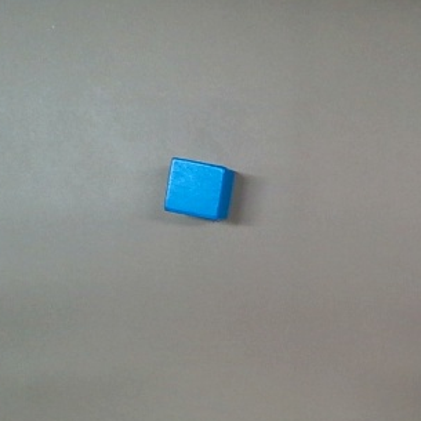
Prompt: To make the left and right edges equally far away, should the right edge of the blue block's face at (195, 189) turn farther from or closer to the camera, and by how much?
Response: Turn it farther from the camera by 14°.

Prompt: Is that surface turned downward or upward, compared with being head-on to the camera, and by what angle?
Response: Upward by 2°.

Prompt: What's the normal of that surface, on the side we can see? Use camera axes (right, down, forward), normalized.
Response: x=-0.21, y=0.00, z=-0.98

